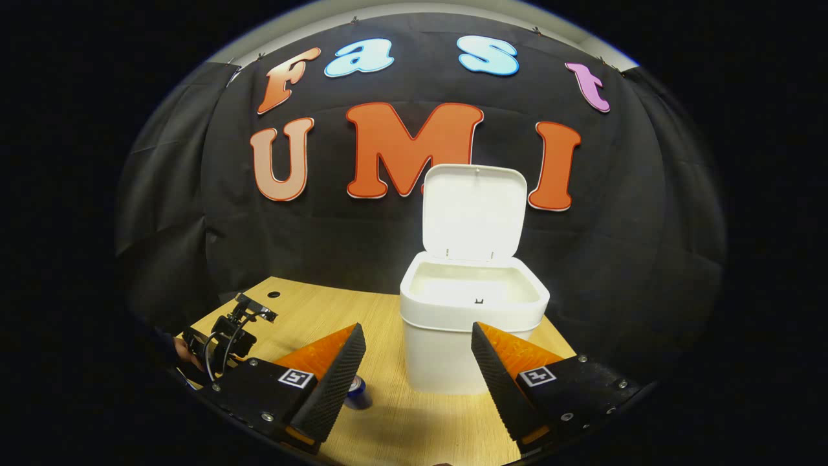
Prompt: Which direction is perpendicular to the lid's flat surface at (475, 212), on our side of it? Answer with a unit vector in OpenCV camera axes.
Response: (-0.23, 0.24, -0.94)

